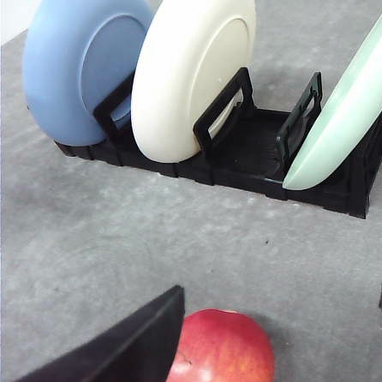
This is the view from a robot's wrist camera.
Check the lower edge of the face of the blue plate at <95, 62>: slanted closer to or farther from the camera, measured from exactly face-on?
Farther.
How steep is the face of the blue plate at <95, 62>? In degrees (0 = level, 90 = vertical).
73°.
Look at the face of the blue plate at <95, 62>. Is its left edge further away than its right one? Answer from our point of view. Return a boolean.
False
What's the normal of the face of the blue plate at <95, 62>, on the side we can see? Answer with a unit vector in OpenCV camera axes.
(0.84, 0.39, -0.38)
